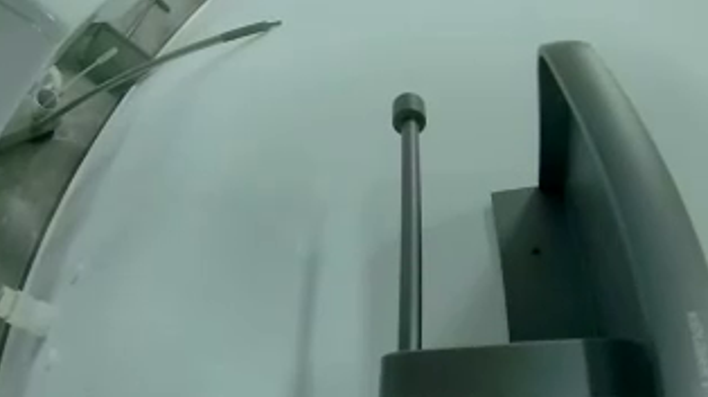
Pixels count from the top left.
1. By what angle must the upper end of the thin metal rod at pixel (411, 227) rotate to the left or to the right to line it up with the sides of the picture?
turn it right by 1 degree
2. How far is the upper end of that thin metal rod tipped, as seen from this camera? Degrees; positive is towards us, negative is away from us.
-45
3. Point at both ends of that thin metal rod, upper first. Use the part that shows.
(408, 93) and (410, 350)
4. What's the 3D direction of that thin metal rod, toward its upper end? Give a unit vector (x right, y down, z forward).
(0.06, -0.73, 0.69)
